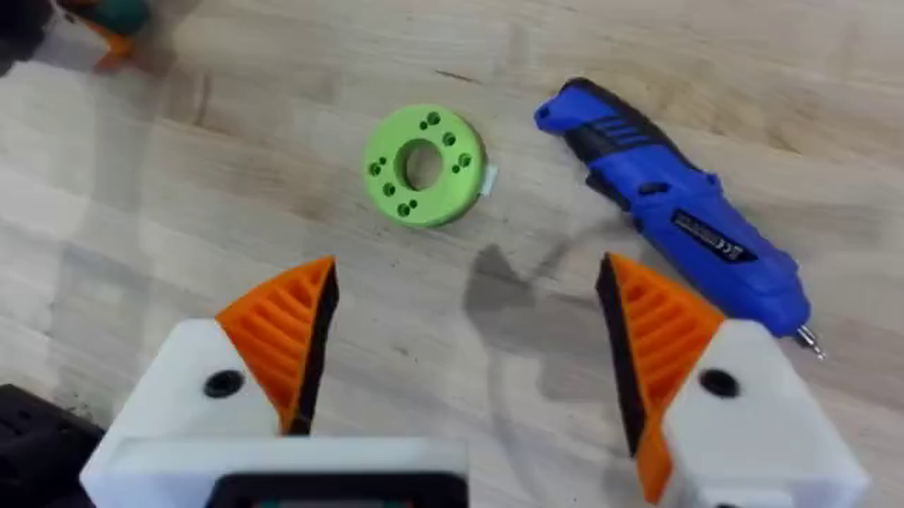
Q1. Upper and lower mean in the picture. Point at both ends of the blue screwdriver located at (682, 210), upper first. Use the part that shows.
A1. (559, 87) and (826, 355)

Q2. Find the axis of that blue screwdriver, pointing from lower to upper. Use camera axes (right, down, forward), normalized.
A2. x=-0.64, y=-0.74, z=0.17

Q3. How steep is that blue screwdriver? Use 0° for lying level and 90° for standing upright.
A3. 1°

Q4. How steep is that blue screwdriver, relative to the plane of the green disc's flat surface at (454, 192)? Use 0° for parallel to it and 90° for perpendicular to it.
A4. 0°

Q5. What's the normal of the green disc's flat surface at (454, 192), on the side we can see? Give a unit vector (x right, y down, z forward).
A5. x=-0.28, y=0.01, z=-0.96

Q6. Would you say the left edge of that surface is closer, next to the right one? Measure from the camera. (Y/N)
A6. N

